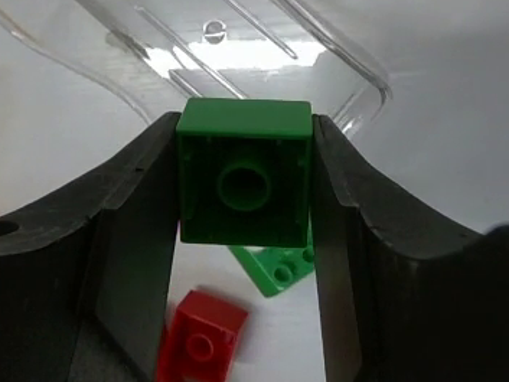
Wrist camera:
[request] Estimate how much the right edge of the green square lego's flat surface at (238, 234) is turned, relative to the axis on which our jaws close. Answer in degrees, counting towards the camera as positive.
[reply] 1
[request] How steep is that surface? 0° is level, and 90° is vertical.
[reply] 16°.
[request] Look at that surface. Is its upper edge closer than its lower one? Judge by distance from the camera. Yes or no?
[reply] Yes.
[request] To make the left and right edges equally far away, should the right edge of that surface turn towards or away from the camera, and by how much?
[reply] Turn it away from the camera by 5°.
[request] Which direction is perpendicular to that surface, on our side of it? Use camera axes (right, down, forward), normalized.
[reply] (-0.05, 0.48, -0.88)
